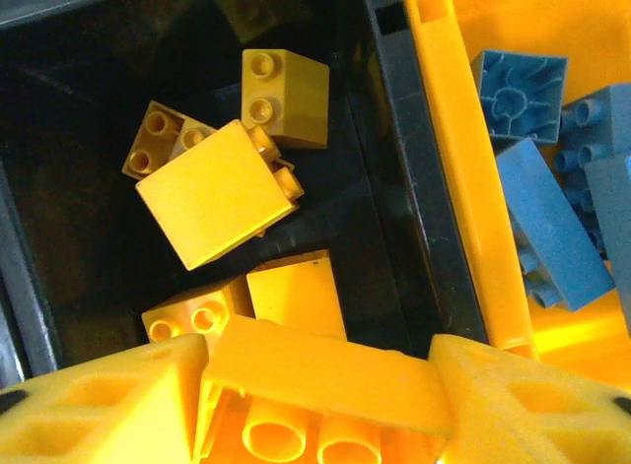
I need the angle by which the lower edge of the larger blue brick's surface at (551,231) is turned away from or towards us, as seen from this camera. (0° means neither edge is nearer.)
away by 4°
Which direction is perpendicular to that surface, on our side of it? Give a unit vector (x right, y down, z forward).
x=-0.07, y=0.06, z=-1.00
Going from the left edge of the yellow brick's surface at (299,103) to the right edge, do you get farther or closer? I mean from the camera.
farther
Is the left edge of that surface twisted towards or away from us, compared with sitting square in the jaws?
towards
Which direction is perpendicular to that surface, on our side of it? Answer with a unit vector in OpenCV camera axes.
x=0.70, y=0.05, z=-0.72
